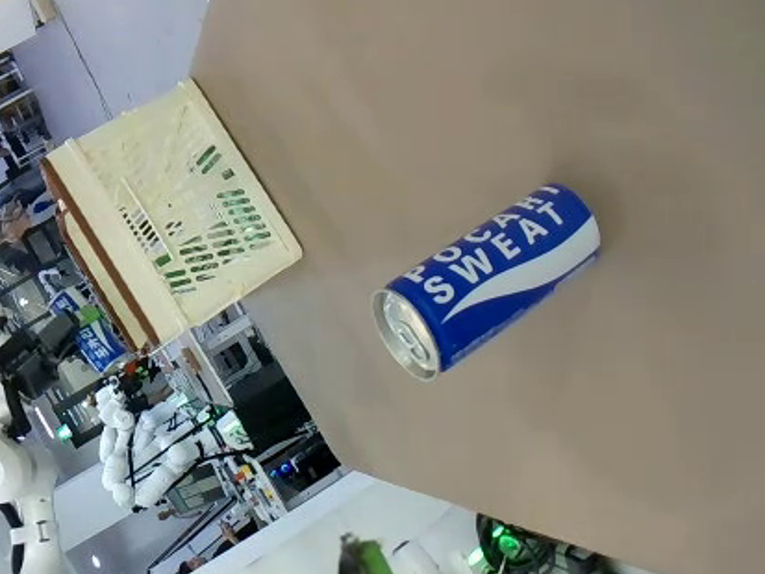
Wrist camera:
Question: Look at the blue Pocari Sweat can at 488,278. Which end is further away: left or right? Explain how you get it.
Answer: Ends: left 390,350; right 585,204
Axis, right to left (right, down, forward): x=-0.75, y=0.50, z=-0.43
Result: the right end

